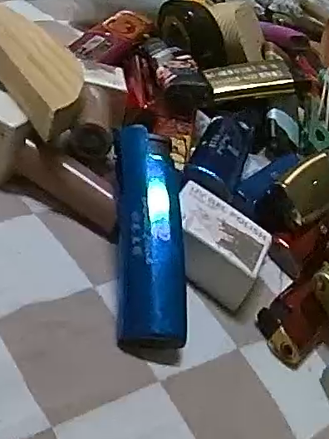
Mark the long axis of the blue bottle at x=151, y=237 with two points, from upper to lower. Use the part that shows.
x=139, y=125 and x=151, y=349
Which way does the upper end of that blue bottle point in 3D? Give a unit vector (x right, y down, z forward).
[-0.02, -0.84, 0.54]
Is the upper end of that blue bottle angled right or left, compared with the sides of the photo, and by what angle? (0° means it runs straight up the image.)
left by 3°
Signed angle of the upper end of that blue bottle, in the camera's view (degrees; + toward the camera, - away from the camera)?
-32
